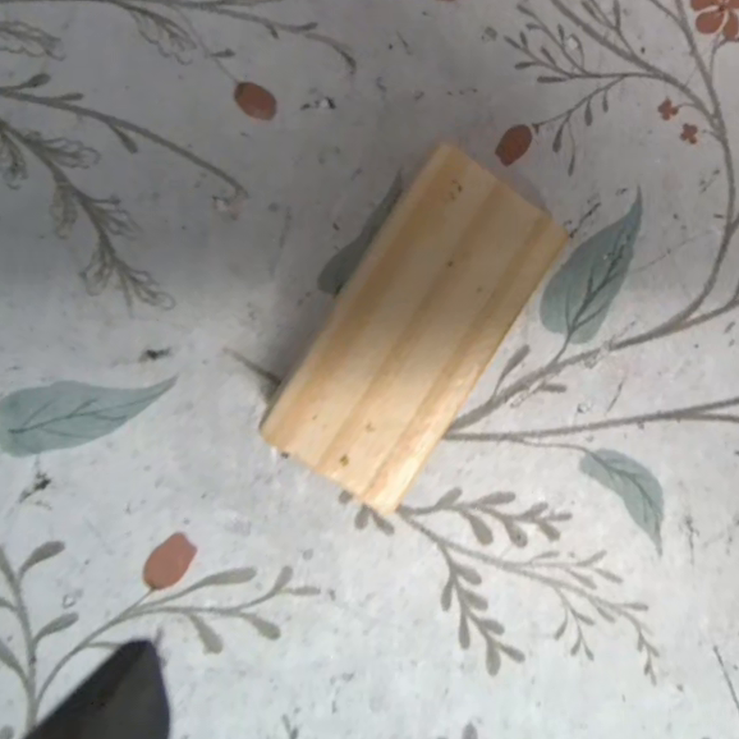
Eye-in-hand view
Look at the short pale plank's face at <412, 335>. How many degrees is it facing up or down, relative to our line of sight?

Down by 14 degrees.

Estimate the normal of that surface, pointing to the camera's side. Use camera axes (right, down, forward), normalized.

x=0.00, y=0.28, z=-0.96

